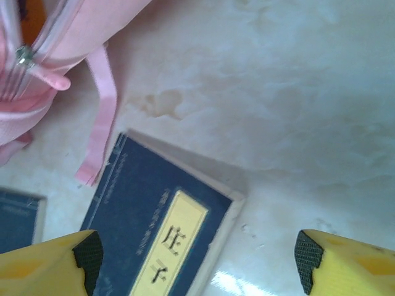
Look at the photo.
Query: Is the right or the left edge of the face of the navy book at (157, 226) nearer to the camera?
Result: Right.
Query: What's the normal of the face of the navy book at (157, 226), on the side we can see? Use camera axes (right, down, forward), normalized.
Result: [-0.52, -0.17, -0.84]
